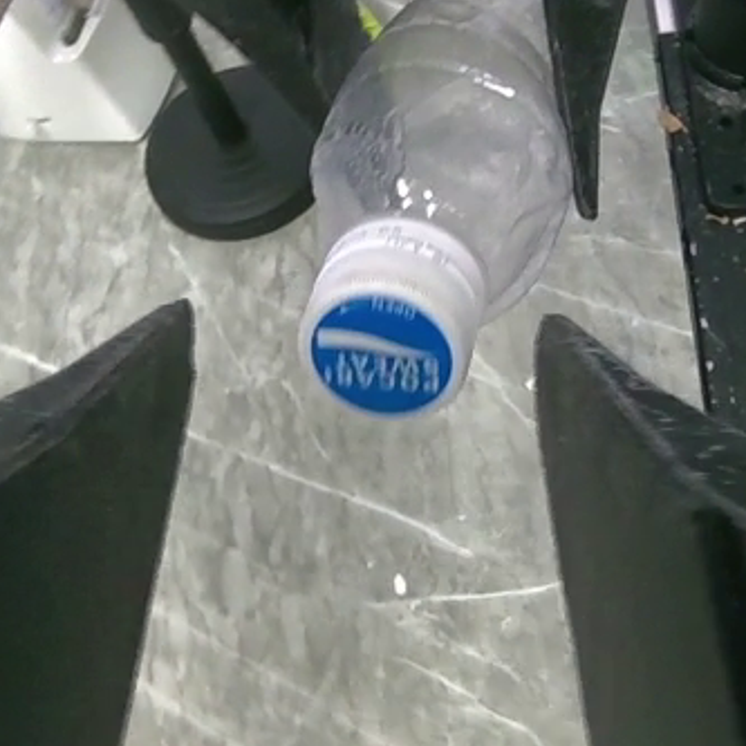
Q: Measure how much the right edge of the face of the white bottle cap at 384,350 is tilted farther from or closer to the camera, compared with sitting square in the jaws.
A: 9 degrees closer to the camera.
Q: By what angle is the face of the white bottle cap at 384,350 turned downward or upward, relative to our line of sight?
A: 34 degrees downward.
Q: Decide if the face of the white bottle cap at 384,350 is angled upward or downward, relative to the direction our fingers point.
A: Upward.
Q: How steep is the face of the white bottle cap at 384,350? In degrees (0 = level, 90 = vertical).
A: 54 degrees.
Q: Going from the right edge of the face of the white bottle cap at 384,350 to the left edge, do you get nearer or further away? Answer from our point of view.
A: Further away.
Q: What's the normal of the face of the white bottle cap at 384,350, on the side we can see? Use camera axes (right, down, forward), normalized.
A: x=-0.20, y=0.57, z=-0.80
